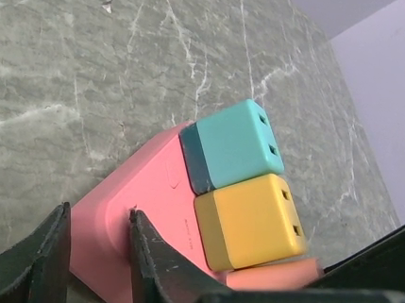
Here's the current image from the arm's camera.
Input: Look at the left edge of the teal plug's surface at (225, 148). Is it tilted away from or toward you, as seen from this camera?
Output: away from me
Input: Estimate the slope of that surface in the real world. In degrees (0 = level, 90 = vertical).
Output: 74°
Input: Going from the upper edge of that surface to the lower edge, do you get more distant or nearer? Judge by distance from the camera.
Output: nearer
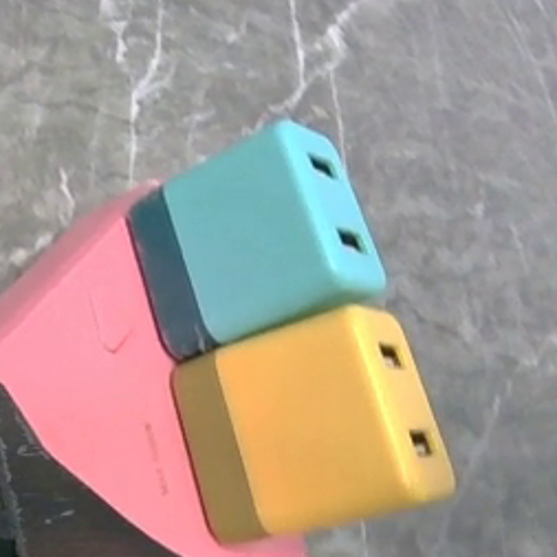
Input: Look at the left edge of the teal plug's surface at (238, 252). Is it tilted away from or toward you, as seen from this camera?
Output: away from me
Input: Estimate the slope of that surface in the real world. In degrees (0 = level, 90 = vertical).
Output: 75°
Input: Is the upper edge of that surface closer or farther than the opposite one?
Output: farther
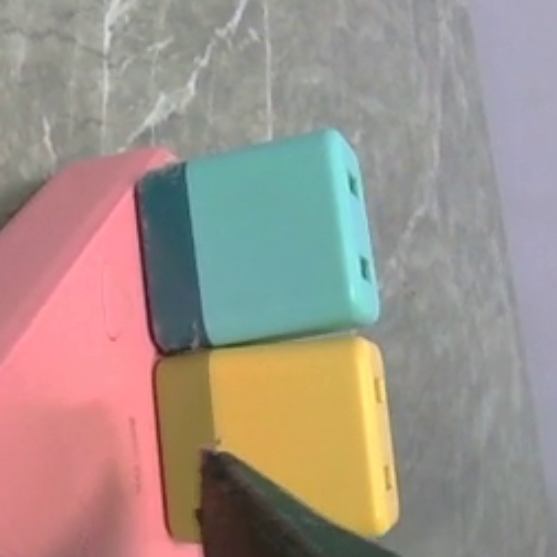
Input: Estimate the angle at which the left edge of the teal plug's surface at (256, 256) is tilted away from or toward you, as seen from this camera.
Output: away from me by 14°
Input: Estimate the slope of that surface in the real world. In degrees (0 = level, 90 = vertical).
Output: 77°
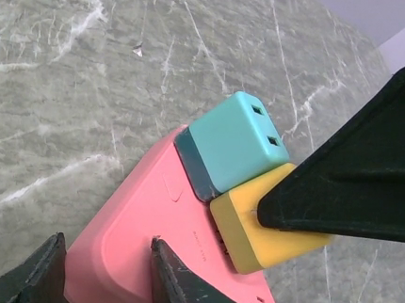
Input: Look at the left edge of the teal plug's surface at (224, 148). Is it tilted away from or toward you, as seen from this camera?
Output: away from me
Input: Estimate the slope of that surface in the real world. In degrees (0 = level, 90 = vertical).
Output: 78°
